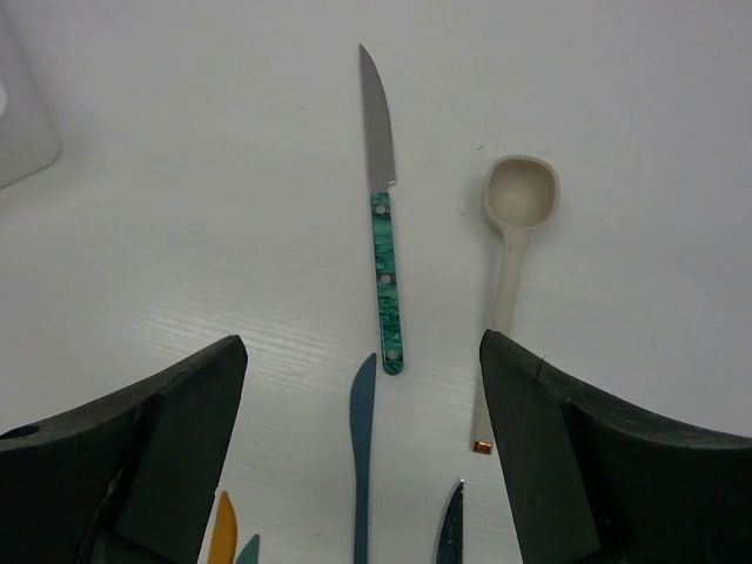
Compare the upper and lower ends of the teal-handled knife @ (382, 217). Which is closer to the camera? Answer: lower
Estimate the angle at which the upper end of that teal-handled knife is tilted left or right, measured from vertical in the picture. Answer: left by 3 degrees
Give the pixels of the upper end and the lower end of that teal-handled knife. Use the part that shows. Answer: (372, 45) and (392, 374)
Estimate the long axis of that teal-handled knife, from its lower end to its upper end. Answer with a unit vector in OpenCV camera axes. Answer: [-0.05, -0.95, 0.31]
